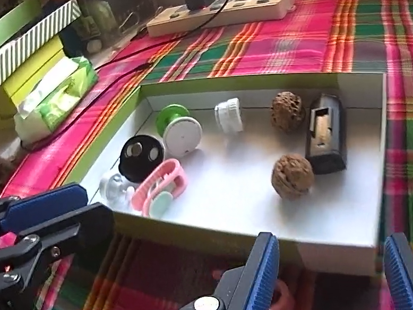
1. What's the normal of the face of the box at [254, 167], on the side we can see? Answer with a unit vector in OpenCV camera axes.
(-0.37, -0.68, -0.63)
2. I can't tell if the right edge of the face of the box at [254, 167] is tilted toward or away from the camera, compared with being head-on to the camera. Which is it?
Toward the camera
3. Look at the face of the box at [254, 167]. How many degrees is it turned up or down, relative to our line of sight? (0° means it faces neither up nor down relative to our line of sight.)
Up by 43°
